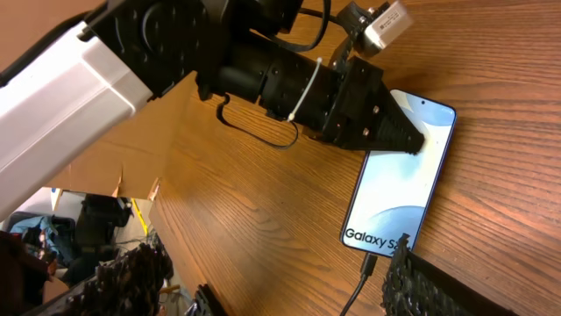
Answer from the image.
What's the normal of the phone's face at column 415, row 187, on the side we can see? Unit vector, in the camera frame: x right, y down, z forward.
x=-0.17, y=-0.04, z=-0.98
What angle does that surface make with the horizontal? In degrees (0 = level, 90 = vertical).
37 degrees
